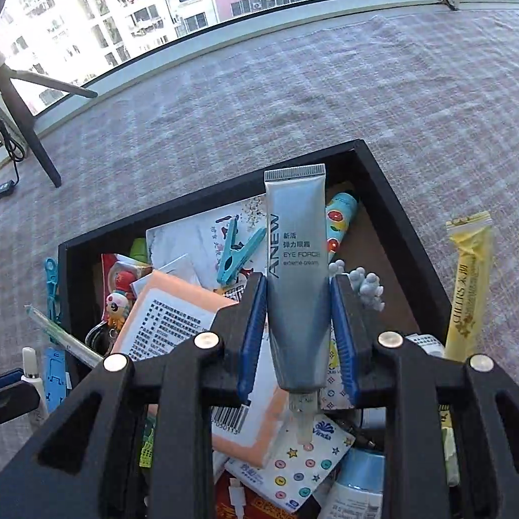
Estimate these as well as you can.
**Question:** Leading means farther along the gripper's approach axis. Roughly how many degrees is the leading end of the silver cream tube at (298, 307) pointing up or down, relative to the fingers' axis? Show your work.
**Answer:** Ends: upper (295, 164); lower (303, 446)
Axis, lower to upper (right, down, forward): x=-0.01, y=-1.00, z=0.04
Fingers: x=0.12, y=-0.43, z=0.89
Result: Up by 62°

